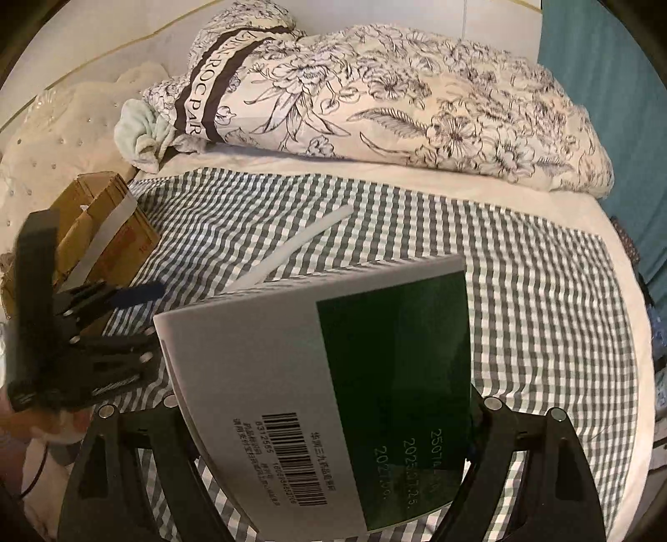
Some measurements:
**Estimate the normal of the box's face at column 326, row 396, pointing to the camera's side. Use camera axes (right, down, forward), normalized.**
[0.07, -0.03, -1.00]

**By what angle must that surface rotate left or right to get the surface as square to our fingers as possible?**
Turn it 4° left

